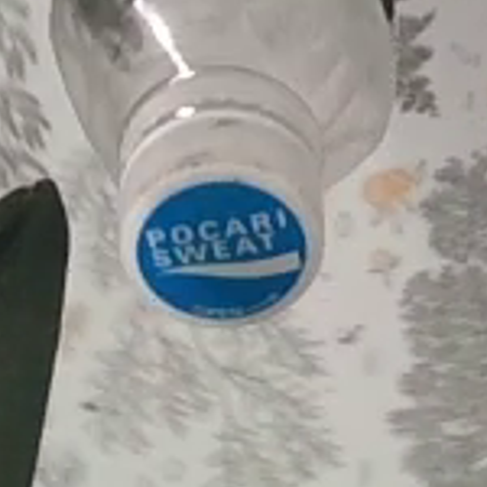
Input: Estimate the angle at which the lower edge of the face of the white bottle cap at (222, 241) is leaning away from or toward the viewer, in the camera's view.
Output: 32° away from the viewer
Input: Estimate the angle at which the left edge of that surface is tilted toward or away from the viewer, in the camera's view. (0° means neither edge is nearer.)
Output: 0°
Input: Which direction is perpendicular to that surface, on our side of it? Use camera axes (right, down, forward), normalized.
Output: (0.01, 0.53, -0.85)
